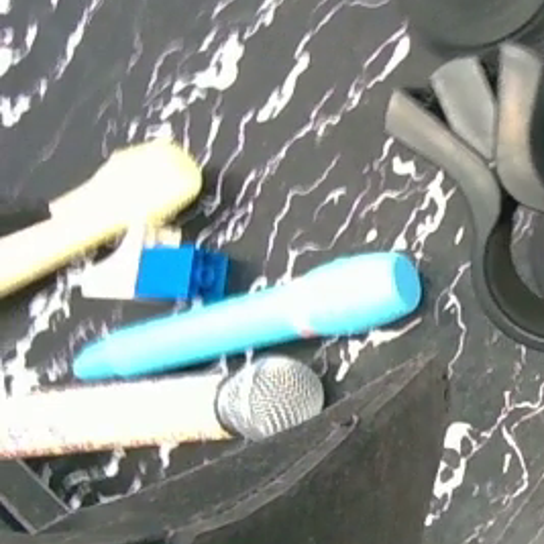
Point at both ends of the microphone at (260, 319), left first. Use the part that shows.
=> (72, 369) and (419, 277)
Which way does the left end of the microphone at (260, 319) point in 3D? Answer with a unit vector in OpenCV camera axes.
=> (-0.76, 0.23, 0.61)
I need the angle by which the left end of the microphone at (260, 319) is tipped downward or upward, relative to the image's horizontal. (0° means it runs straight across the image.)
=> Down by 15°
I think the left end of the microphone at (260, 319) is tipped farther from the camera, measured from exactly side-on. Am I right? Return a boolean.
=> True
